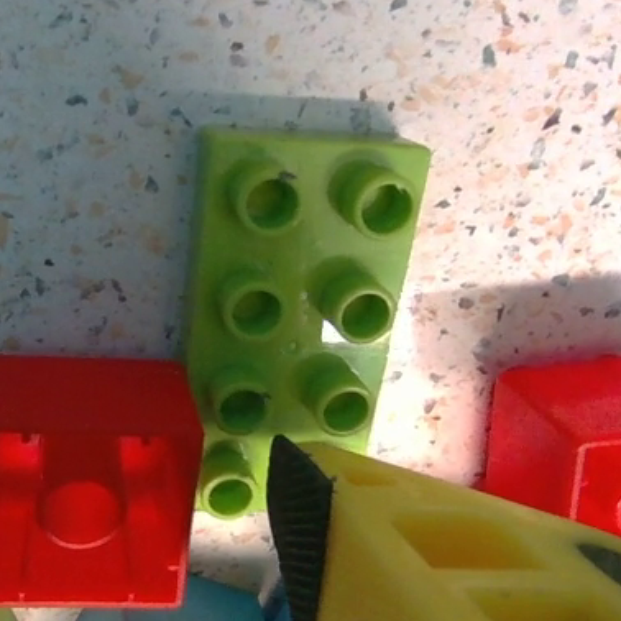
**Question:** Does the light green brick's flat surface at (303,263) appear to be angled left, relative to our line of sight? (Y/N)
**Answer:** N

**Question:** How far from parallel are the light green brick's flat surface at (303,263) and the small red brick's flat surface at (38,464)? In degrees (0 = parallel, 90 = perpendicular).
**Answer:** 6 deg

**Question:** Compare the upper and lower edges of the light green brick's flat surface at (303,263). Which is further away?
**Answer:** Lower

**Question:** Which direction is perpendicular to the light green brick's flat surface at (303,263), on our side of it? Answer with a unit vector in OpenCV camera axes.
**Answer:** x=0.27, y=0.43, z=-0.86

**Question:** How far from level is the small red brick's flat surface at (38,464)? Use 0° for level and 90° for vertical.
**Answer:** 6 deg

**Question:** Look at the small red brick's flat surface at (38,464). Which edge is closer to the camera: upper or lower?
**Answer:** Upper

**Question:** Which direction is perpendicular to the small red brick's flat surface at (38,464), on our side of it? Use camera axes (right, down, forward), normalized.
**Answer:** x=0.30, y=0.34, z=-0.89

